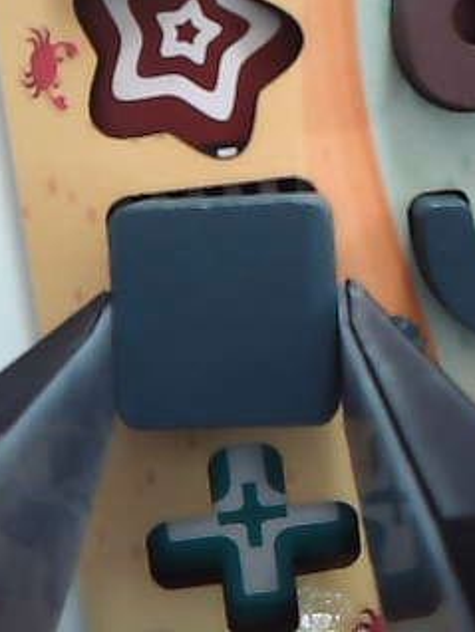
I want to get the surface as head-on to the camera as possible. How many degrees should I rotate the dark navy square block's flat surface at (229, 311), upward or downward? Turn it up by 12 degrees.
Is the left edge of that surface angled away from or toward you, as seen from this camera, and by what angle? Away by 7 degrees.
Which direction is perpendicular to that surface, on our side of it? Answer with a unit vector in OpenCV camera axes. x=-0.11, y=0.21, z=-0.97
